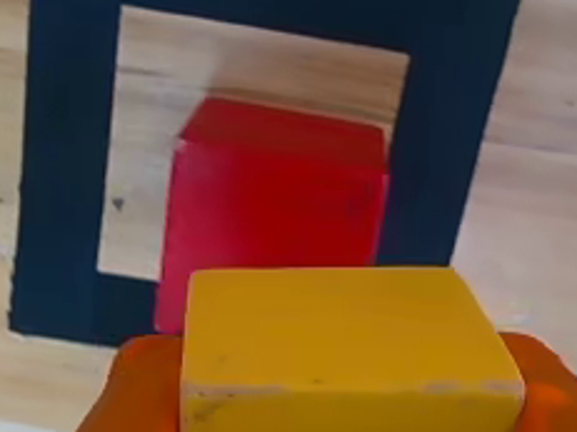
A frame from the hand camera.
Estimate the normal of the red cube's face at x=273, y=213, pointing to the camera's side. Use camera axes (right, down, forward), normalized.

[-0.06, 0.33, -0.94]

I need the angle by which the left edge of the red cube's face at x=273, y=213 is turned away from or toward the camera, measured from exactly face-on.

Away from the camera by 5°.

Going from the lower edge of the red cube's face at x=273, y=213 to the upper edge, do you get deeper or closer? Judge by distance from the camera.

Closer.

